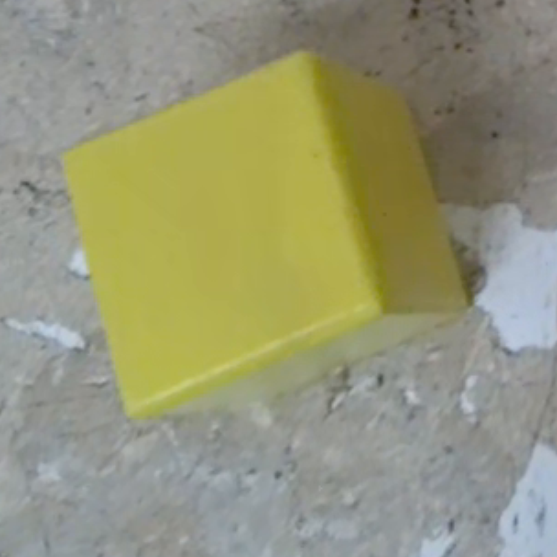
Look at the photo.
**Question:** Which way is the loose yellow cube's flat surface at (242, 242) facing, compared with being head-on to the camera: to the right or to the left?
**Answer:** left

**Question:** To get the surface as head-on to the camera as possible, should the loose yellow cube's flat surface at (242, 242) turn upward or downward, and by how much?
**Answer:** turn it down by 2 degrees

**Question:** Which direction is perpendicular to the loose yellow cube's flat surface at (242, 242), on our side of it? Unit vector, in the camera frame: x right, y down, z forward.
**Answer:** (-0.44, -0.01, -0.90)

